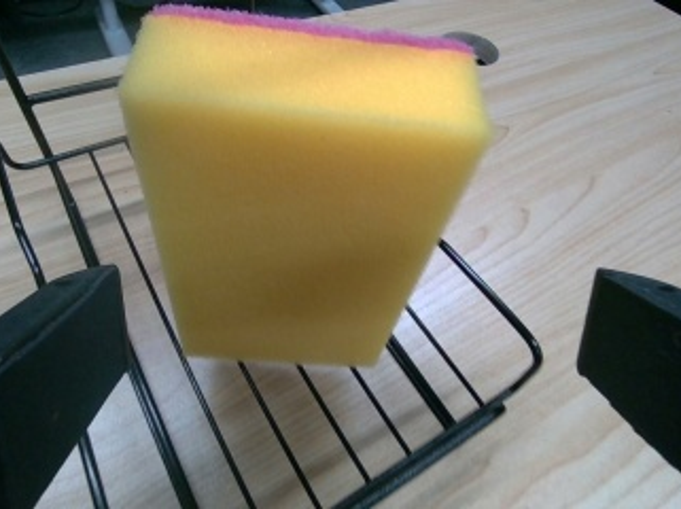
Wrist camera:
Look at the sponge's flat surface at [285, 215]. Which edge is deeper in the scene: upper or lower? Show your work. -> Normal (right, down, forward): (0.04, 0.79, -0.62)
Result: lower
